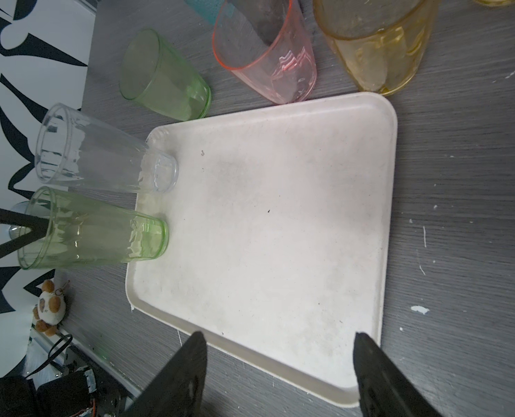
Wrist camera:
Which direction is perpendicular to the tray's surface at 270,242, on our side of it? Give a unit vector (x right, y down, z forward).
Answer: (-0.56, -0.10, -0.82)
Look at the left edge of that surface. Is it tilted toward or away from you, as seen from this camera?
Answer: away from me
